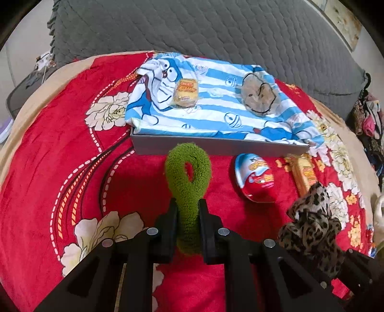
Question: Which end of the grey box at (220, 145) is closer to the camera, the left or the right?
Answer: the left end

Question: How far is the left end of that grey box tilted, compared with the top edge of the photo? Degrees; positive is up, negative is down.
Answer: 3

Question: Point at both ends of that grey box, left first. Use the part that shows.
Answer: (130, 143) and (308, 153)

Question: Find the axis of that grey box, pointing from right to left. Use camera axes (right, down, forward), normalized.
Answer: x=-0.98, y=-0.02, z=-0.20

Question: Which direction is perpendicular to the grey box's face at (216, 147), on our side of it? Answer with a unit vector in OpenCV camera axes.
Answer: x=0.11, y=0.79, z=-0.61

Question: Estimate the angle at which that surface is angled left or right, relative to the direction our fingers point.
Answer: 7° right

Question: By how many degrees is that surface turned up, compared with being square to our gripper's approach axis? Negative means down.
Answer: -40

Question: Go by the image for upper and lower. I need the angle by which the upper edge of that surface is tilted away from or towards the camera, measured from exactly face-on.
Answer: 50° towards the camera

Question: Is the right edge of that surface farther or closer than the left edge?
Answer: farther

